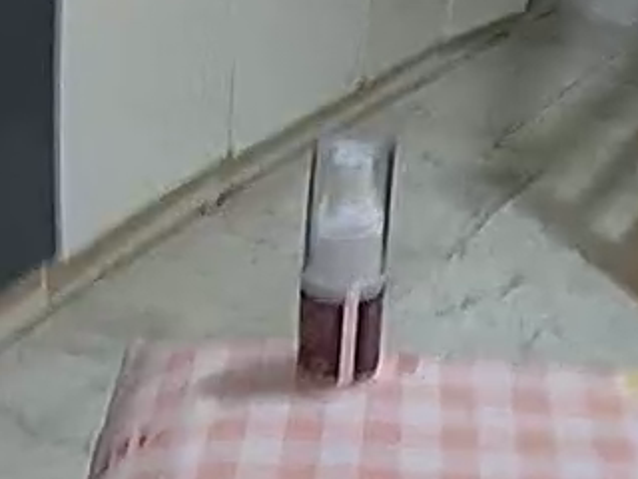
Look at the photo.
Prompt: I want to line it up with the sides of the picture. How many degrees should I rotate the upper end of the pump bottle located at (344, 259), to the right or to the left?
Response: turn it left by 5 deg

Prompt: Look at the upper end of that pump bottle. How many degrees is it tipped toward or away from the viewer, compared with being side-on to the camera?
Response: toward by 15 deg

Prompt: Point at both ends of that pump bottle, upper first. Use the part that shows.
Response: (357, 135) and (335, 384)

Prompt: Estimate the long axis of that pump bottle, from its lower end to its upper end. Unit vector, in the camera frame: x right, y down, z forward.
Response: [0.07, -0.97, -0.25]

